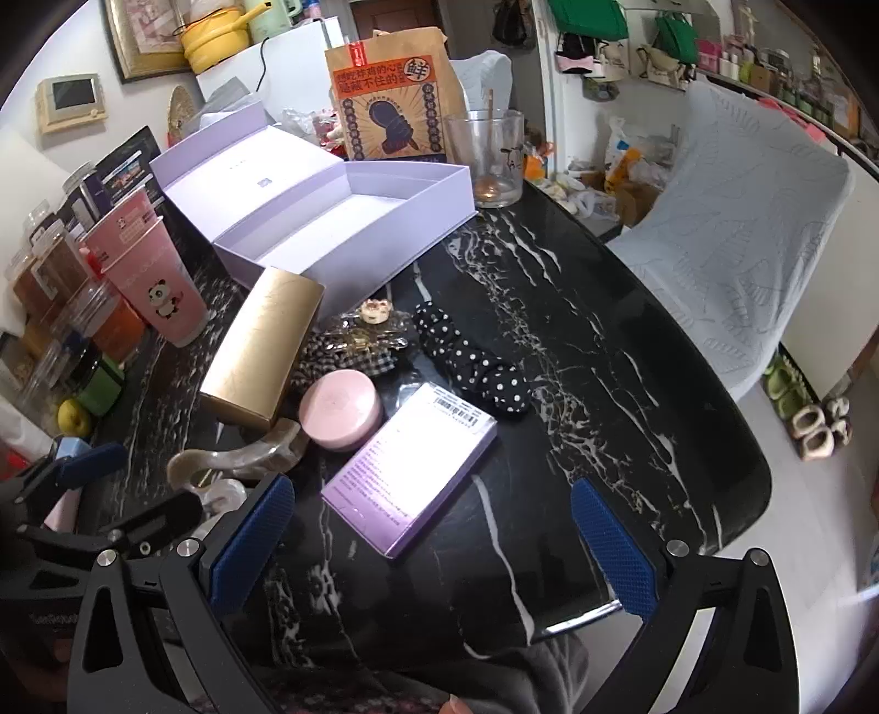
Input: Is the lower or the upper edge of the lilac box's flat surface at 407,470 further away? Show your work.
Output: Normal (right, down, forward): x=-0.16, y=-0.63, z=-0.76
Result: Upper
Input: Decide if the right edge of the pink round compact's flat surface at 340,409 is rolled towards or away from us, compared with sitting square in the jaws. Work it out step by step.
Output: Normal (right, down, forward): x=-0.13, y=-0.61, z=-0.78
Line between the fingertips: x=1.00, y=0.00, z=0.02
Result: Towards
